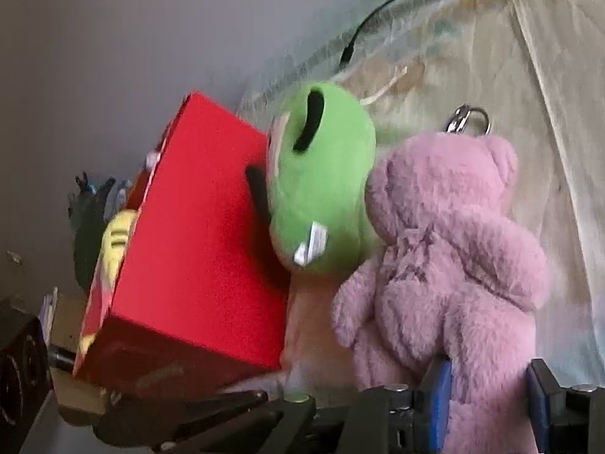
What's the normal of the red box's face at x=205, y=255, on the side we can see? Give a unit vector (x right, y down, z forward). x=0.58, y=-0.38, z=-0.72
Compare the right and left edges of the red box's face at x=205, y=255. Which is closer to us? left
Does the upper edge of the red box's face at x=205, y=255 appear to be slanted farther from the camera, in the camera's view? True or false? true
